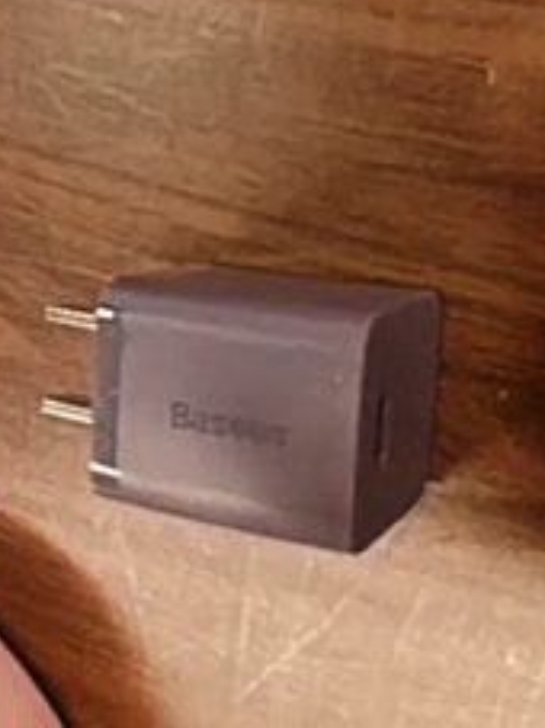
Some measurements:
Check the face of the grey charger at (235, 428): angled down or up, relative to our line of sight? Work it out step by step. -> Normal (right, down, forward): x=-0.41, y=0.17, z=-0.89
Result: down
